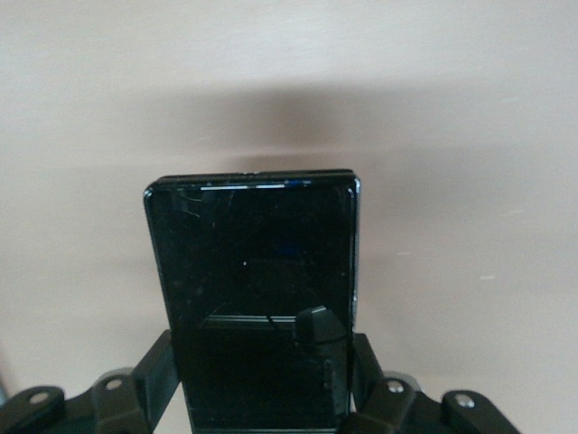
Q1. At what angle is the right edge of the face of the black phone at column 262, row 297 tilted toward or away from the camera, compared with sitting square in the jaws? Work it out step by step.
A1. Normal (right, down, forward): x=-0.06, y=0.32, z=-0.94
Line between the fingertips: x=1.00, y=-0.01, z=0.00
Result: 4 degrees toward

